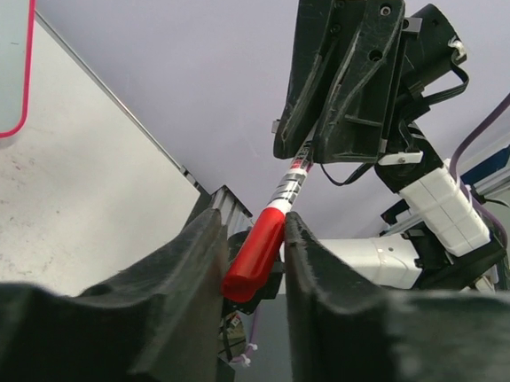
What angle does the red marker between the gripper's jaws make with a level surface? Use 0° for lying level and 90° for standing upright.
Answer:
13 degrees
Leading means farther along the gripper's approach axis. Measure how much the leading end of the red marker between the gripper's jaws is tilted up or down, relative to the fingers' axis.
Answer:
down by 19 degrees
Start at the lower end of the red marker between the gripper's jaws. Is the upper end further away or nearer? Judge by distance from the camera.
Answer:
further away
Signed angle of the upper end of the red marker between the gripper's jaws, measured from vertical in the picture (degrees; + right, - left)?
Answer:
26
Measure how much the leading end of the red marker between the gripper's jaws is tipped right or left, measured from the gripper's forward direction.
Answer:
right by 18 degrees
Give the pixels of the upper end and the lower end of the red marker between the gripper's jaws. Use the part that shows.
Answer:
<316, 131> and <233, 301>
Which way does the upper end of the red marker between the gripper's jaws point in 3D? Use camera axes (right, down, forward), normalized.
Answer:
x=0.33, y=-0.53, z=0.78
